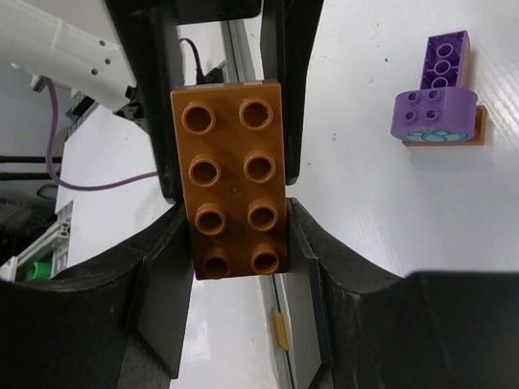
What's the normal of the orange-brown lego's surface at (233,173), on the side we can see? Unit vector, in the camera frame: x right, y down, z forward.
[0.06, 0.36, -0.93]
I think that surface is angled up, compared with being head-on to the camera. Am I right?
No.
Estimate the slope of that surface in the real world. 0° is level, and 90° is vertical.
58°.
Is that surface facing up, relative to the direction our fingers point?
Yes.
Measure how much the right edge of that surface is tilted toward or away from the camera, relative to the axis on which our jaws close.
Away from the camera by 4°.
